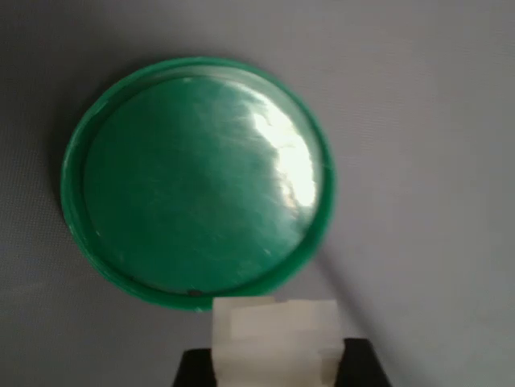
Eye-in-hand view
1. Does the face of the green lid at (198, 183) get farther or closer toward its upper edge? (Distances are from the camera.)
closer
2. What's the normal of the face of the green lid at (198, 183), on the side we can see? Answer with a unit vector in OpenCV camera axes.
x=0.12, y=0.35, z=-0.93
